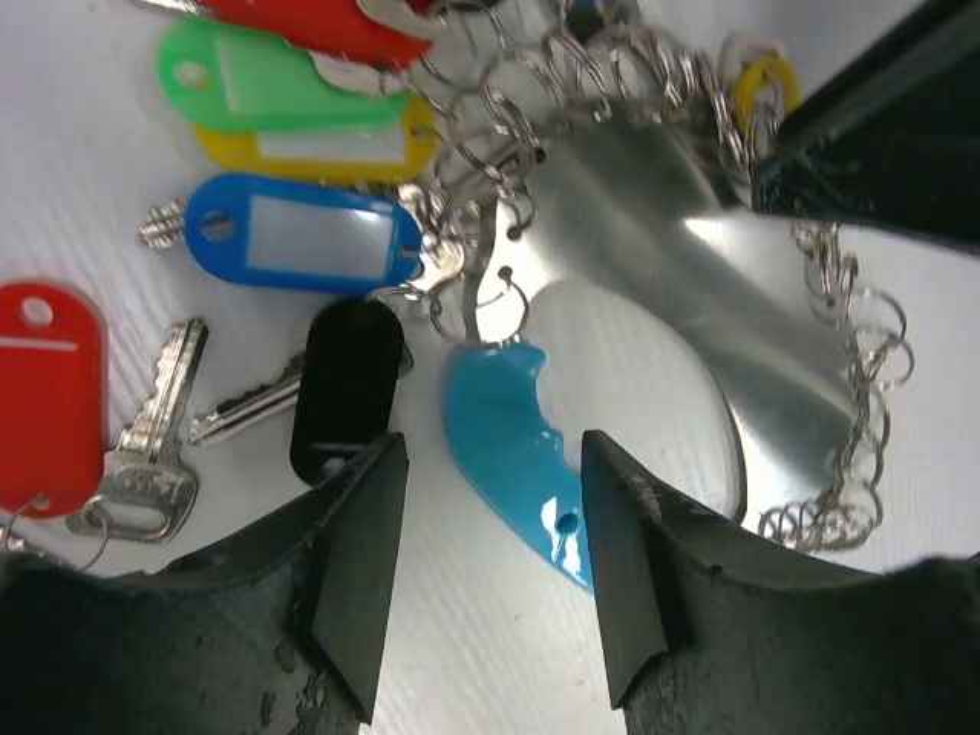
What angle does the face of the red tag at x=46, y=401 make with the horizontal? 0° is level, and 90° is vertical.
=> 1°.
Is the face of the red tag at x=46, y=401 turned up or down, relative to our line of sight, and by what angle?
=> Down by 16°.
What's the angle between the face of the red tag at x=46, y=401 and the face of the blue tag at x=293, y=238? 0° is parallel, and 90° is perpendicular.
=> 5°.
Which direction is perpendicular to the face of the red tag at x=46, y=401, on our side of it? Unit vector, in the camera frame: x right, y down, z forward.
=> [0.35, 0.23, -0.91]
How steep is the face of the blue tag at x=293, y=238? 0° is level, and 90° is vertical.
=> 5°.
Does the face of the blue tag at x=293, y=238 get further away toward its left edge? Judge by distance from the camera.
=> No.
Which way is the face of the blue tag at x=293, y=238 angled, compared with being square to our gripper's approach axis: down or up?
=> Up.
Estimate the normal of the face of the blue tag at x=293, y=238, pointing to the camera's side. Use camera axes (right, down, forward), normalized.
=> [0.43, 0.25, -0.87]
